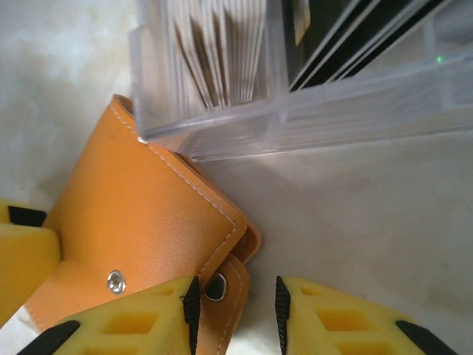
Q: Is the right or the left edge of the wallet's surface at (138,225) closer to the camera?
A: Right.
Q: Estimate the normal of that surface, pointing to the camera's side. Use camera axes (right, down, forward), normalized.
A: (-0.41, 0.04, -0.91)
